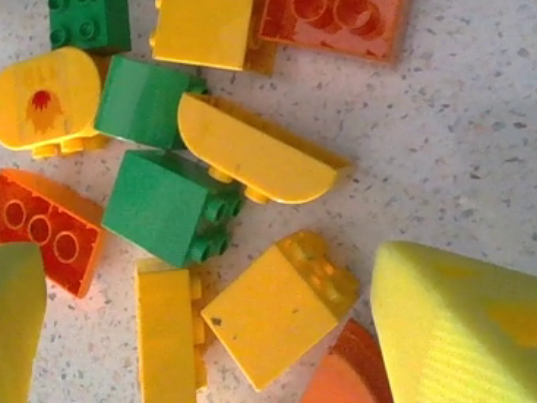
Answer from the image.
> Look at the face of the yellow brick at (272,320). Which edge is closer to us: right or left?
right
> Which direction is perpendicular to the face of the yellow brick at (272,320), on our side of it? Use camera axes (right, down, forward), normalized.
(-0.33, 0.09, -0.94)
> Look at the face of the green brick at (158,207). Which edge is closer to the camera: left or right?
right
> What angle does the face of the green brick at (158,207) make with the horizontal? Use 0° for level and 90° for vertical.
1 degree
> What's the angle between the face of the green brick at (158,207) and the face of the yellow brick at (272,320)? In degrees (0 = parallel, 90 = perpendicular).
0 degrees
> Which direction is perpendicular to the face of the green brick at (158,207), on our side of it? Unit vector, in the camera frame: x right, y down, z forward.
(-0.33, 0.09, -0.94)
